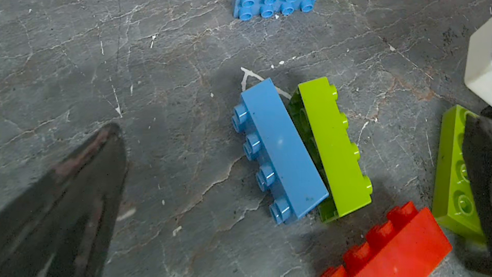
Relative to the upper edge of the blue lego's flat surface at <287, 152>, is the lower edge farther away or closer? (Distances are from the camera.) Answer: Closer.
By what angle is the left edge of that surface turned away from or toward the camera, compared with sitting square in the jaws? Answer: 11 deg toward the camera.
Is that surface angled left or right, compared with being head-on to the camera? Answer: Right.
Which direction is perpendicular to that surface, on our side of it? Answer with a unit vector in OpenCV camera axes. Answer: [0.07, -0.23, -0.97]
